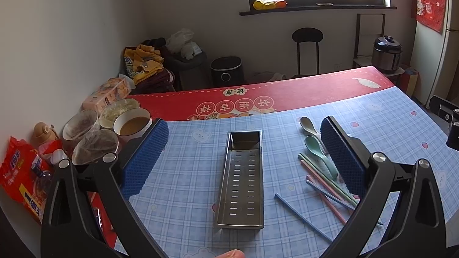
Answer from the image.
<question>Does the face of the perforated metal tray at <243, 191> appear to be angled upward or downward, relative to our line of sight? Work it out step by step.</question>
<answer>Normal (right, down, forward): (-0.17, -0.71, -0.68)
Result: upward</answer>
